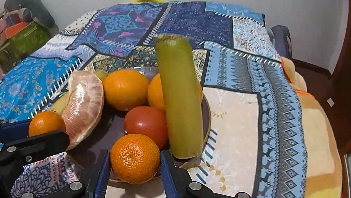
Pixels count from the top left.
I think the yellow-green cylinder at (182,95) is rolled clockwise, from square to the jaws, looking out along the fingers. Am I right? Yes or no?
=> no
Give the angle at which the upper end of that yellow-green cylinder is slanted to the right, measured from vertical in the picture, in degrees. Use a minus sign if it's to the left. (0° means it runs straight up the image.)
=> -8
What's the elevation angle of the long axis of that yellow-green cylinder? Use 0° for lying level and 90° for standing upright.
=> 51°
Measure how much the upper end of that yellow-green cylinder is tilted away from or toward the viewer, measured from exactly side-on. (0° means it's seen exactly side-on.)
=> 8° toward
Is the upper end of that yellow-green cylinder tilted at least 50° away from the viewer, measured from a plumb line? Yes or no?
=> no
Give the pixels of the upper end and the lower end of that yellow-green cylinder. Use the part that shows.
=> (170,32) and (188,158)
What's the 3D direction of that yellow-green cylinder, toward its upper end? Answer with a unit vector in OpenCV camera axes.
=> x=-0.14, y=-0.98, z=-0.13
